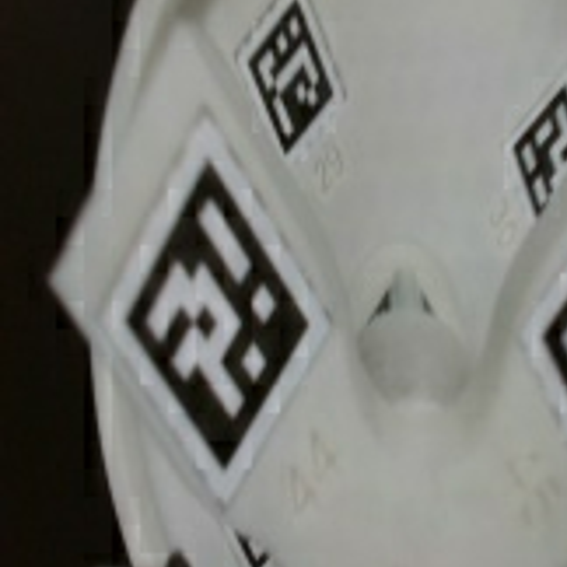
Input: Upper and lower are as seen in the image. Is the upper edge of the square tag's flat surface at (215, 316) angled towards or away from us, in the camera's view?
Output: towards
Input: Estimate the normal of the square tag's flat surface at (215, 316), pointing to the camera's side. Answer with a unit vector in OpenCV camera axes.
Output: (-0.19, 0.22, -0.96)
